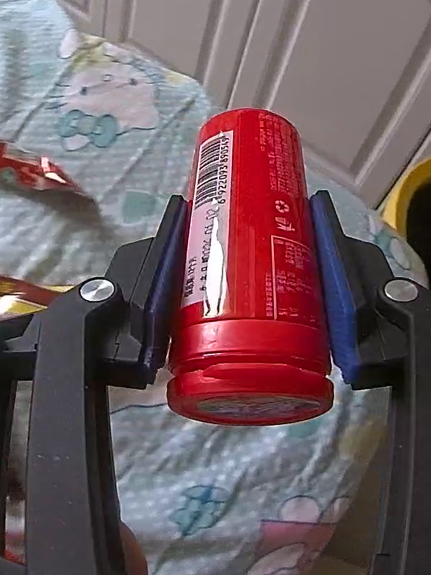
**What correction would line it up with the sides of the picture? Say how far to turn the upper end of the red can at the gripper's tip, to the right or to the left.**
Turn it right by 3 degrees

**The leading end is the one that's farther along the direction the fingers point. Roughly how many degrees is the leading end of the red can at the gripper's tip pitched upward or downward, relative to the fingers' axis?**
Up by 21 degrees

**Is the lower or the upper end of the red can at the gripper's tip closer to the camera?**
Lower

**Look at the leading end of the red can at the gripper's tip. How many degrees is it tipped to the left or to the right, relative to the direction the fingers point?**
Left by 1 degree

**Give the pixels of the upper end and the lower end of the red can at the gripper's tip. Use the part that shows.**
(243, 109) and (258, 425)

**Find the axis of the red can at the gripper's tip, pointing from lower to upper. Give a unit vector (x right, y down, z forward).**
(0.01, -0.87, 0.50)

